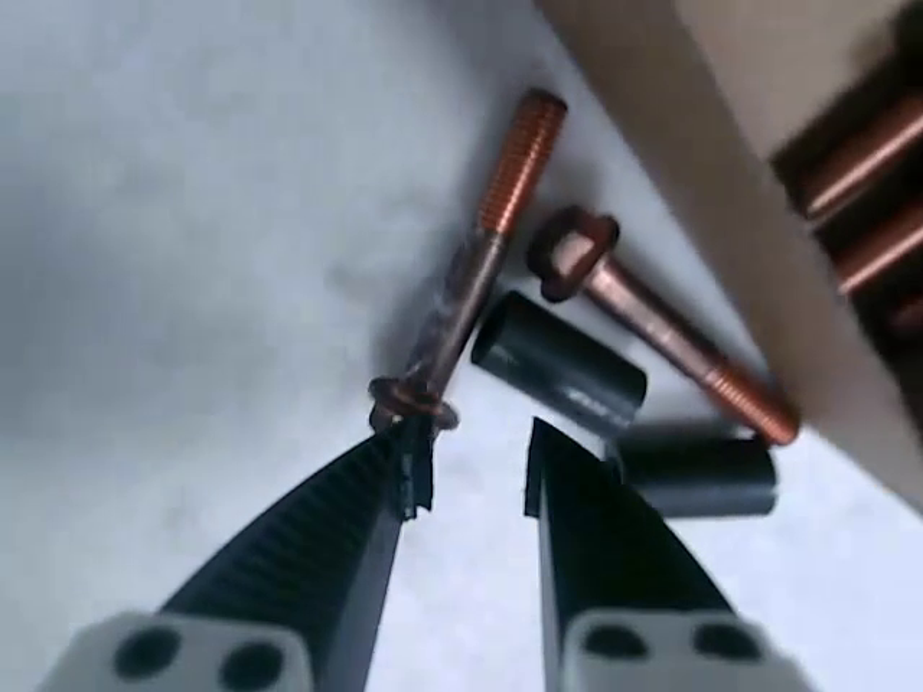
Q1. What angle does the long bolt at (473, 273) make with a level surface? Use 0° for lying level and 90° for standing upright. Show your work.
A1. Ends: lower (399, 440); upper (552, 95)
Axis, upper to lower (right, down, forward): x=-0.40, y=0.89, z=0.22
Up: x=0.04, y=0.29, z=-0.96
Result: 2°.

